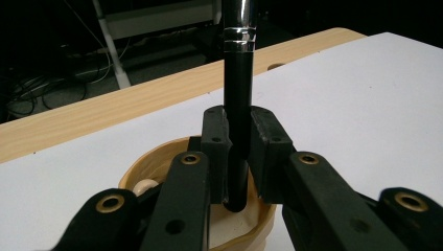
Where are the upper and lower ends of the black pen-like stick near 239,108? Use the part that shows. 240,0 and 237,211
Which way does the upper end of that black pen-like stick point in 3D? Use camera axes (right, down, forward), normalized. x=-0.01, y=-0.97, z=-0.23
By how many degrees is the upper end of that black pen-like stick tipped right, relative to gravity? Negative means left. -2
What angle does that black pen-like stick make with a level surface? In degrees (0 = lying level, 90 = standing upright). 60 degrees
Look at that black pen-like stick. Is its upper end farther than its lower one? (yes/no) No
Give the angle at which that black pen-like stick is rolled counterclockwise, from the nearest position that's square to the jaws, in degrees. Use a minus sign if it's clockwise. 0
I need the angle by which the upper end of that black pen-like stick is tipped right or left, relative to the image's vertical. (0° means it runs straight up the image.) 1 degree right
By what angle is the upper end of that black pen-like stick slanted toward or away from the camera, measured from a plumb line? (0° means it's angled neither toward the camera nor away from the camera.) 30 degrees away from the camera
